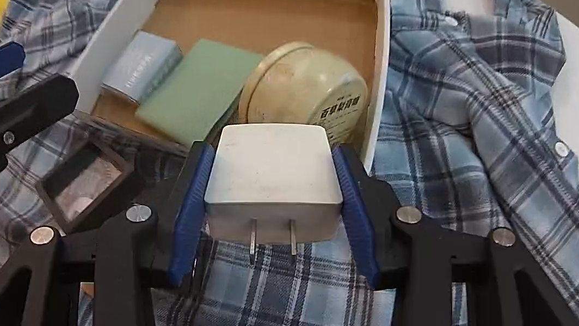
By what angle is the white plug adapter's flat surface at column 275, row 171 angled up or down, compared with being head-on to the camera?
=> Up by 45°.
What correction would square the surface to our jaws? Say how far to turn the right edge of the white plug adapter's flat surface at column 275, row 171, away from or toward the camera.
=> Turn it away from the camera by 1°.
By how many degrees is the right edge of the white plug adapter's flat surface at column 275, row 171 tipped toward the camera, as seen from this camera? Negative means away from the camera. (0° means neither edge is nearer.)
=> 0
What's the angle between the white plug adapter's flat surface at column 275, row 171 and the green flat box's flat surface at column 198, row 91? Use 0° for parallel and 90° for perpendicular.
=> 21°.
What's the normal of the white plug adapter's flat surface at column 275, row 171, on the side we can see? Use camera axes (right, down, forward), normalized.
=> [0.02, -0.72, -0.69]
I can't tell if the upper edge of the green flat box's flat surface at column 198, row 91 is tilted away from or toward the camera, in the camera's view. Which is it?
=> Away.
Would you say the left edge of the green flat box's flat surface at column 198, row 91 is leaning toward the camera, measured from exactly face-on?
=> No.
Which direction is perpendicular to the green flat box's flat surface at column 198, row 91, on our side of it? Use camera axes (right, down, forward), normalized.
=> [-0.10, -0.44, -0.89]
